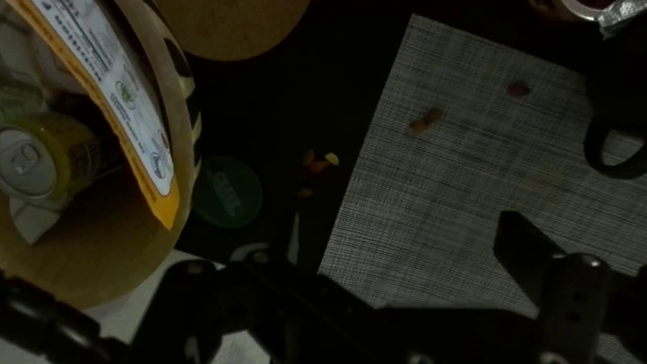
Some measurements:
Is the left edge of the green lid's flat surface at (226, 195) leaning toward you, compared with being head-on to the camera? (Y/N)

N

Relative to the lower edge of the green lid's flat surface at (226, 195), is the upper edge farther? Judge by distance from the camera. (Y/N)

N

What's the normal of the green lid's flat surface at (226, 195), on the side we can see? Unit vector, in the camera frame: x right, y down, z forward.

x=-0.11, y=0.37, z=-0.92

